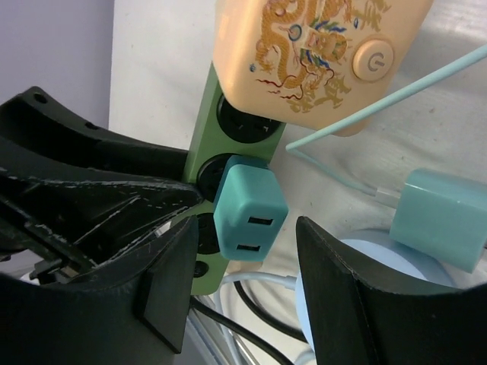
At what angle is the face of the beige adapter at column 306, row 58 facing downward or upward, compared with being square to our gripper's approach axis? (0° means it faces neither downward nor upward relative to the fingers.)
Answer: 14° upward
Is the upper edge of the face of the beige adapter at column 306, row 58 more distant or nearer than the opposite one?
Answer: nearer
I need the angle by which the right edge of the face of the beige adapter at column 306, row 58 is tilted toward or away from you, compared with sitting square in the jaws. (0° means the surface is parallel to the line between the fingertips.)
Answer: 3° away from me
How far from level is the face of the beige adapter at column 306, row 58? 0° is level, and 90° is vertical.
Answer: 54°
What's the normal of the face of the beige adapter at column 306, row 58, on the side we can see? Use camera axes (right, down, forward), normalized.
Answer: x=0.03, y=0.58, z=-0.81
